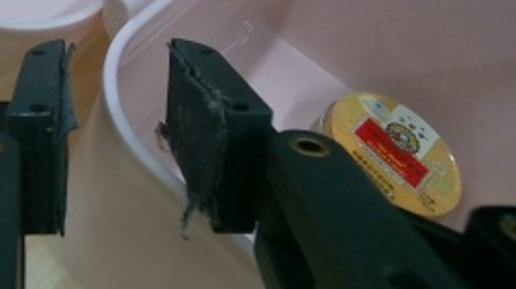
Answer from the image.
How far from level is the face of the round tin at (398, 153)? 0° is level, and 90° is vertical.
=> 1°
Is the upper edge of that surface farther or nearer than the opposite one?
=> Farther
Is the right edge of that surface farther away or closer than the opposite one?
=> Farther away
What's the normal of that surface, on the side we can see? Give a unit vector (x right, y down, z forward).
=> [0.47, -0.43, -0.77]
